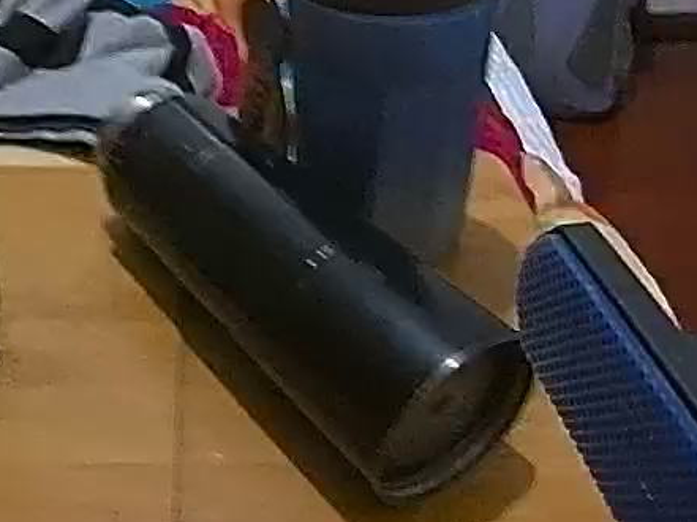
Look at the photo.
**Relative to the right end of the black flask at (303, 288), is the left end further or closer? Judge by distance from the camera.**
Further

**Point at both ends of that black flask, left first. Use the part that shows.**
(116, 116) and (491, 454)

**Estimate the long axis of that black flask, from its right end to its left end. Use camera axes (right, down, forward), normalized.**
x=-0.61, y=-0.50, z=0.62

